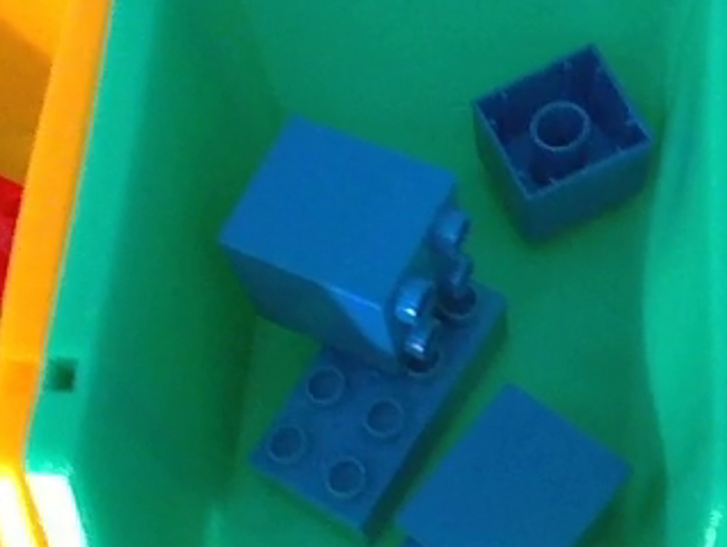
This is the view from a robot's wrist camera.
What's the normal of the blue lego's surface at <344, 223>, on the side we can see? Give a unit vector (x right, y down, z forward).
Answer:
(-0.15, -0.50, -0.85)
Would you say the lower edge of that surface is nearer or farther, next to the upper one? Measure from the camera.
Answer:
Nearer.
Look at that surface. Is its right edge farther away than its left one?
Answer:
Nope.
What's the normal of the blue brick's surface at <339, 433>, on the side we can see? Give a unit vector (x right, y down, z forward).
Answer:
(-0.16, -0.52, -0.84)
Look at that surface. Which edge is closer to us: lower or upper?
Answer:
Lower.
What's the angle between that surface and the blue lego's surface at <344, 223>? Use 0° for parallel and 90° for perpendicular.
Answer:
1 degree.
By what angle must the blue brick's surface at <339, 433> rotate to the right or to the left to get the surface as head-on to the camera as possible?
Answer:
Turn it 11 degrees right.
